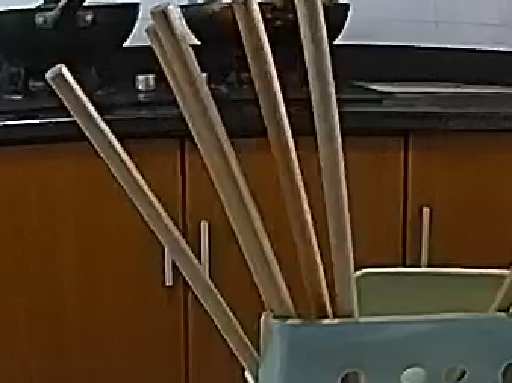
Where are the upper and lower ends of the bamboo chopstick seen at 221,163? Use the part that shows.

152,7 and 285,322

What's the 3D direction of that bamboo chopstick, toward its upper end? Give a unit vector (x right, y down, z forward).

x=-0.32, y=-0.83, z=-0.45

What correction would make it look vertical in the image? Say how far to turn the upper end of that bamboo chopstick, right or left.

turn it 23 degrees right

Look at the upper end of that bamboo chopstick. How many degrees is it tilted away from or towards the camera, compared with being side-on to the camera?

26 degrees towards the camera

